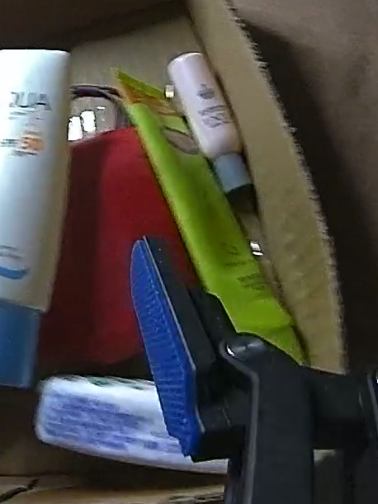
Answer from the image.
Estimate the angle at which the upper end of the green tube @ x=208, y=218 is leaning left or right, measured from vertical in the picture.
Left by 27 degrees.
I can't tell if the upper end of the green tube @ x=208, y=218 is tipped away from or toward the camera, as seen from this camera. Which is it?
Away.
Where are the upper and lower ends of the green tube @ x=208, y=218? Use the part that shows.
x=125, y=64 and x=282, y=373
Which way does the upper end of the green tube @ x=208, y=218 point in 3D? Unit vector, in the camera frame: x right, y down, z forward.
x=-0.43, y=-0.87, z=0.24
